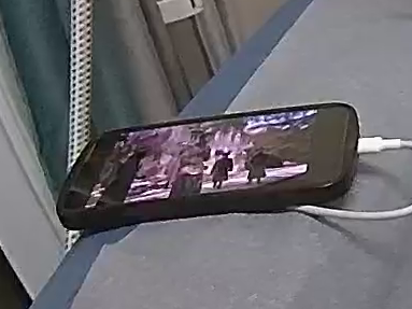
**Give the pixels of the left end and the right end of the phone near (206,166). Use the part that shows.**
(54,191) and (360,146)

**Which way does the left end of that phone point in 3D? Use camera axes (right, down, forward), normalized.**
x=-0.96, y=0.12, z=0.25

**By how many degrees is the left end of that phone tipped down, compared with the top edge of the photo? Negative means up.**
8

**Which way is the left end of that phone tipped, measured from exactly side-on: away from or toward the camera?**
away

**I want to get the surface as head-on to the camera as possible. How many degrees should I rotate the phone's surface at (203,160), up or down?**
turn it 57° down

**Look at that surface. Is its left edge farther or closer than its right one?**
farther

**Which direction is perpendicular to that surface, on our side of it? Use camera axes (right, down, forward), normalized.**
x=-0.24, y=-0.82, z=-0.52

